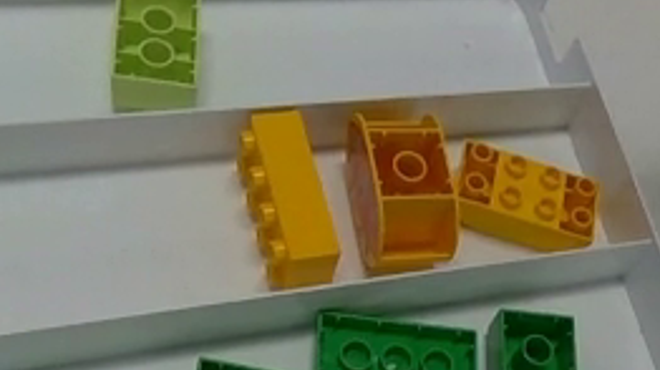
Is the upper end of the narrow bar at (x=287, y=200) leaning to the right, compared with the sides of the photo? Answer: no
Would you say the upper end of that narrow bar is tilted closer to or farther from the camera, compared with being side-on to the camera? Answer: farther
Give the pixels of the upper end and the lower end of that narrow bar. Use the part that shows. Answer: (x=262, y=110) and (x=311, y=286)
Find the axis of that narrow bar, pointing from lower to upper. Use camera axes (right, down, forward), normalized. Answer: (-0.24, -0.86, 0.46)
